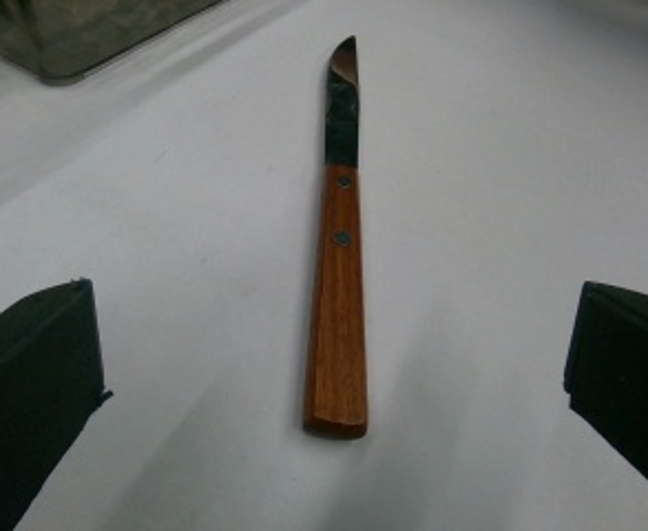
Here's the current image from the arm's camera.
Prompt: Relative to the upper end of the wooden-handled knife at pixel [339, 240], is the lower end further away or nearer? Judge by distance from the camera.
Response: nearer

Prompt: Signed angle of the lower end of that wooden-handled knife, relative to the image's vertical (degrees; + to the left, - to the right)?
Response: 1

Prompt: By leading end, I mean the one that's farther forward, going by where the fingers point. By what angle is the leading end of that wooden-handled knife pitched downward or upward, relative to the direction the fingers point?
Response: 33 deg upward

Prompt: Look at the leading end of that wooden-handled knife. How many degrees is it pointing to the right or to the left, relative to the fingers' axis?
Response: 5 deg to the right

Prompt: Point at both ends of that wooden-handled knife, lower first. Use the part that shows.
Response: [335, 437] and [343, 36]

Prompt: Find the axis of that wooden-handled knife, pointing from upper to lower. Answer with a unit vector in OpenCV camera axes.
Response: [-0.03, 0.77, -0.64]

